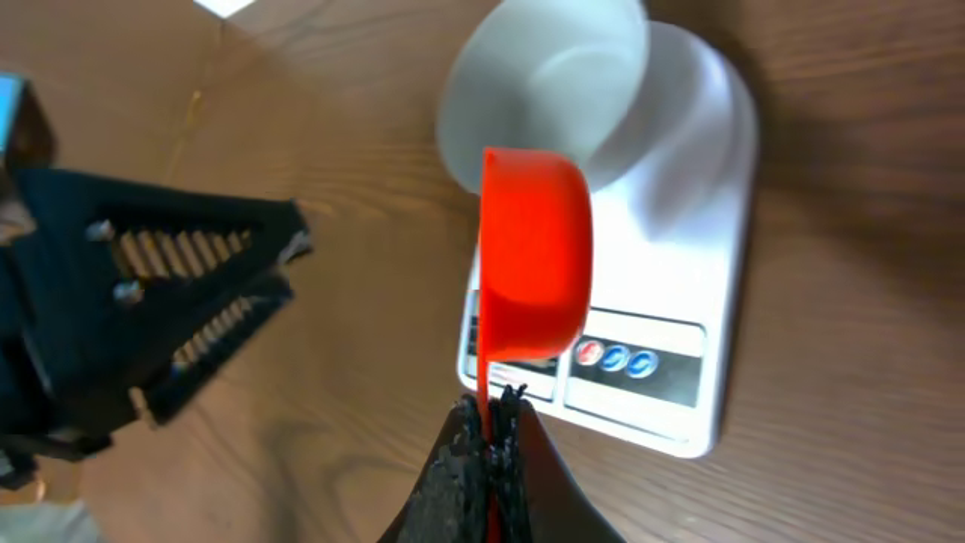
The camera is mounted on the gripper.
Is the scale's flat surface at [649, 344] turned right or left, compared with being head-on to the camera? Left
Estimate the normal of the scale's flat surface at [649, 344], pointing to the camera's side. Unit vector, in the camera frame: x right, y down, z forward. [-0.63, -0.11, -0.77]
